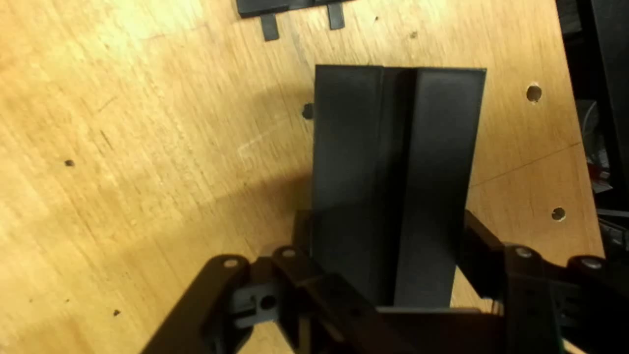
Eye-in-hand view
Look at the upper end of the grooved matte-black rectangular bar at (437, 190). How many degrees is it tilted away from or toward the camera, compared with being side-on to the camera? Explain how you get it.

Ends: upper (452, 69); lower (422, 311)
Axis, lower to upper (right, down, forward): x=0.02, y=-0.96, z=-0.28
Result: 19 degrees toward

